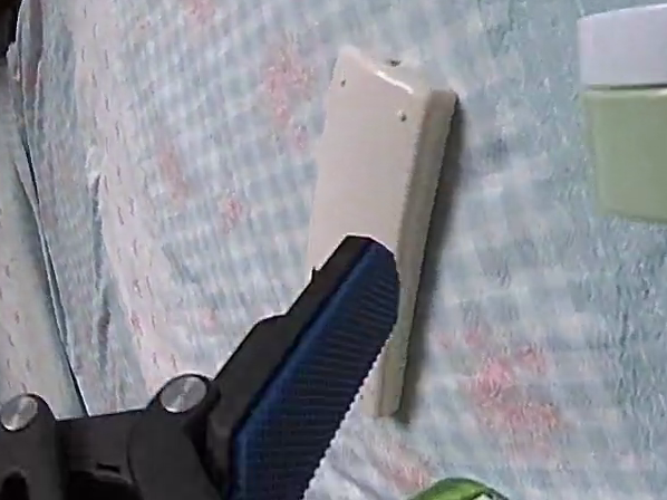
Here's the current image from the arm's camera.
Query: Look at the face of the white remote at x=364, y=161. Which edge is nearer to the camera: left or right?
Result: right
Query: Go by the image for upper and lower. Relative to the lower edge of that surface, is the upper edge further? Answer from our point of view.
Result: no
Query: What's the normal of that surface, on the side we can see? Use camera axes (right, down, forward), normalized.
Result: x=-0.77, y=0.24, z=-0.59
